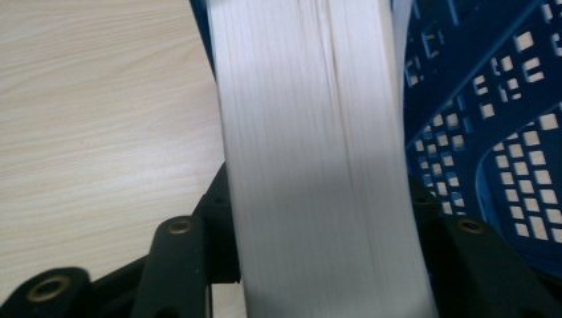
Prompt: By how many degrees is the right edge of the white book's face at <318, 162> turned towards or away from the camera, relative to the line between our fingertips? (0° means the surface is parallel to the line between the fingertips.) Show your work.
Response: Normal (right, down, forward): [0.02, -0.07, -1.00]
Line between the fingertips: [1.00, 0.00, 0.00]
Result: 1 deg away

